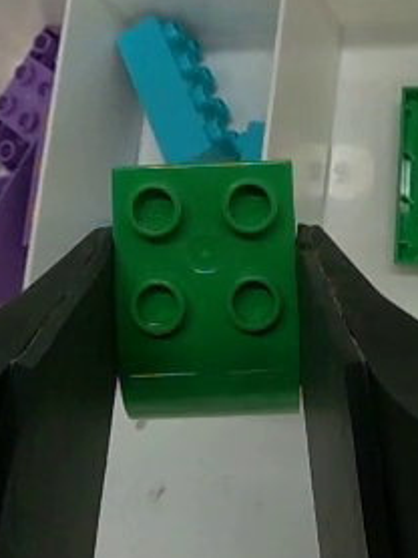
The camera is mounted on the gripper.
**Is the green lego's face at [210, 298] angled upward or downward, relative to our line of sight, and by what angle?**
downward by 3 deg

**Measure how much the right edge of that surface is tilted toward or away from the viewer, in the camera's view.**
toward the viewer by 4 deg

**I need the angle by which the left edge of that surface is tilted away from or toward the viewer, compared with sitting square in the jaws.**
away from the viewer by 2 deg

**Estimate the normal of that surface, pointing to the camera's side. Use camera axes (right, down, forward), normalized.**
(-0.08, 0.03, -1.00)

